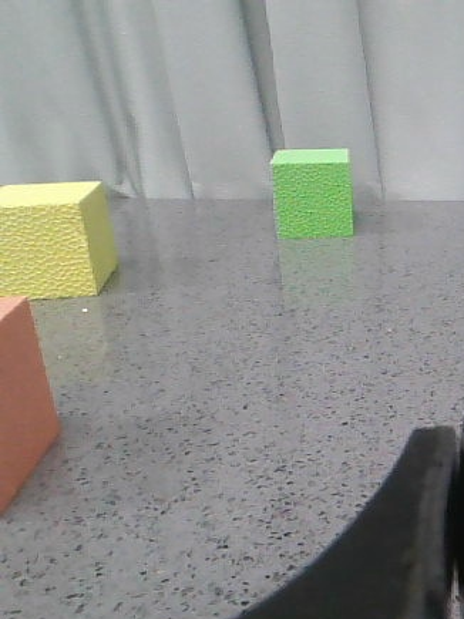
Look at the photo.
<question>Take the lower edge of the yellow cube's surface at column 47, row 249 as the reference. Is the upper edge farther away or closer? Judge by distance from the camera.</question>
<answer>Closer.</answer>
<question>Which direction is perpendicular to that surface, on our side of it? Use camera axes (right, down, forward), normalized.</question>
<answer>x=-0.01, y=0.39, z=-0.92</answer>
